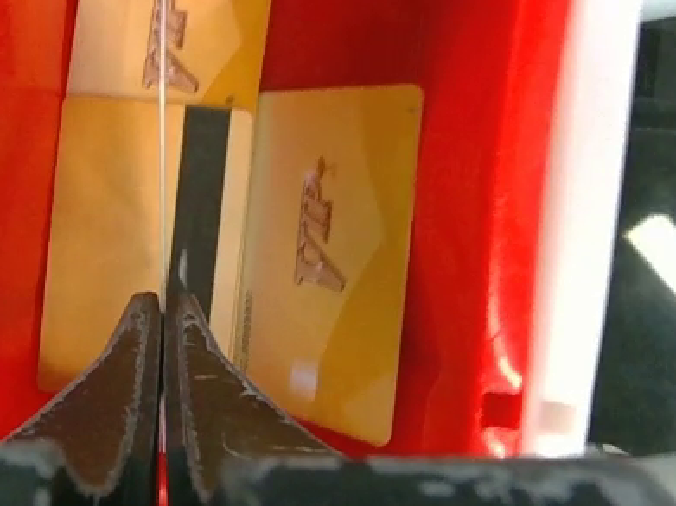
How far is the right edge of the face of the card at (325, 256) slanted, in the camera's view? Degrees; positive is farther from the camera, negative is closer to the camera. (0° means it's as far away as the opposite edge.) -32
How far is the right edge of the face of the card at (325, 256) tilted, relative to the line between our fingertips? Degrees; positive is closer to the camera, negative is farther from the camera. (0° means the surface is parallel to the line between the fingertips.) 44
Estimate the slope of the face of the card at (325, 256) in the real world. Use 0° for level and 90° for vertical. 37°.
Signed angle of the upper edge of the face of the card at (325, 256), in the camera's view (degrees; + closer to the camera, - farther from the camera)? 1
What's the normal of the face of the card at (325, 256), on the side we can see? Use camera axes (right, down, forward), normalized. [-0.52, 0.01, -0.85]
